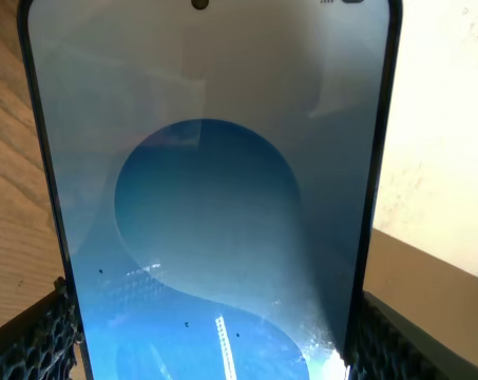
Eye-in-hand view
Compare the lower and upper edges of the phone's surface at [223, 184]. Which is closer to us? The upper edge
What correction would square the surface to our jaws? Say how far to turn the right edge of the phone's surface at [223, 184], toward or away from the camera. Turn it away from the camera by 4 deg
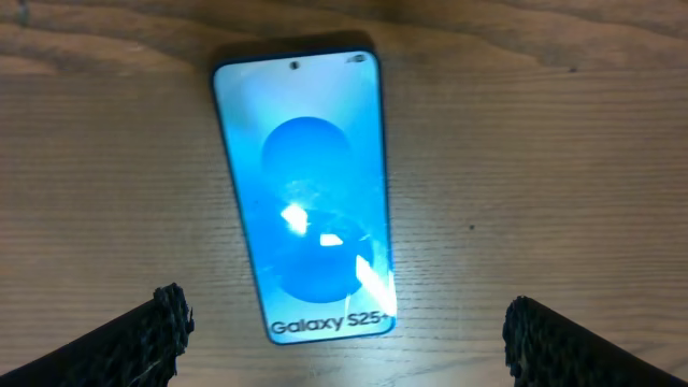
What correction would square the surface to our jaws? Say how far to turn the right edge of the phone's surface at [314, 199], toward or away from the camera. Turn it toward the camera by 4 deg
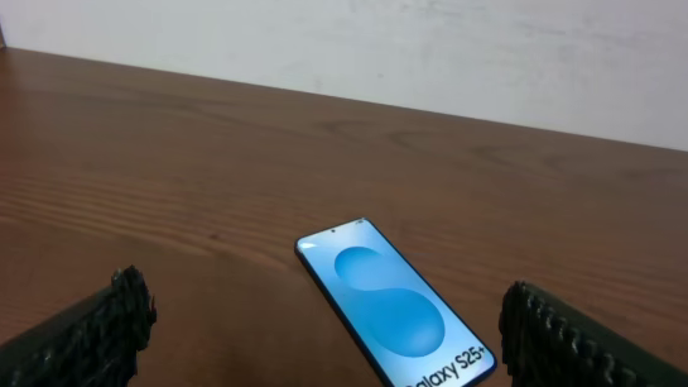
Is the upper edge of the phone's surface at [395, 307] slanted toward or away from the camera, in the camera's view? Away from the camera
